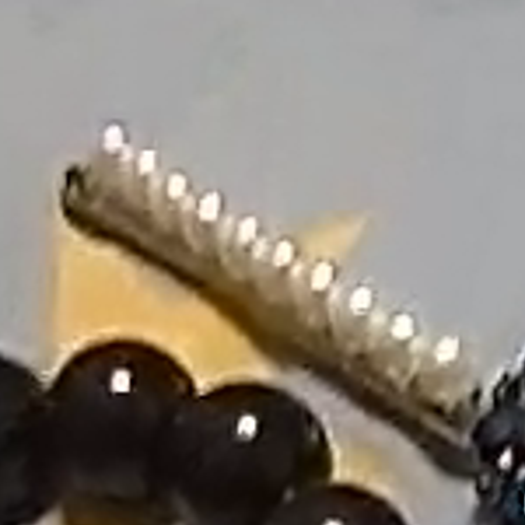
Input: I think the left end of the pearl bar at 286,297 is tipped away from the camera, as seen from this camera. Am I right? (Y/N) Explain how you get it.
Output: Ends: left 76,157; right 500,431
Axis, right to left (right, down, forward): [-0.62, -0.38, 0.68]
Result: Y
